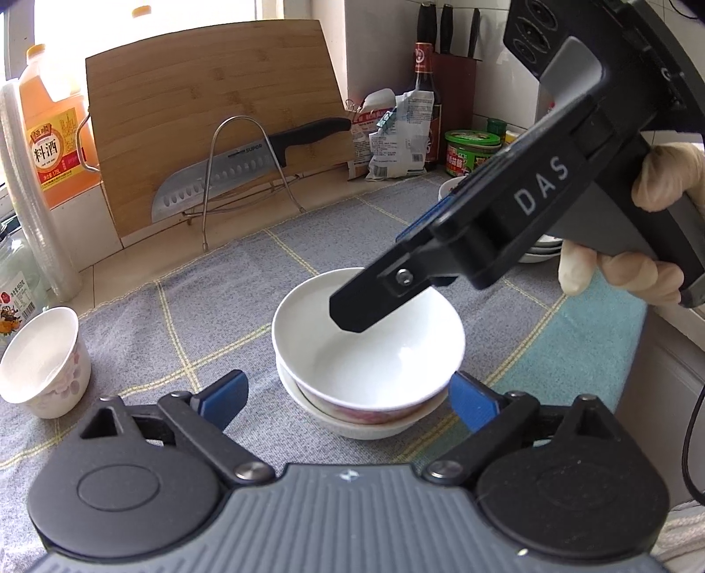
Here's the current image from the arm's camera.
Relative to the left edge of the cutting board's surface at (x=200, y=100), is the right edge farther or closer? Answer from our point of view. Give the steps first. Normal (right, down, forward): [0.57, 0.15, -0.81]
Result: Farther
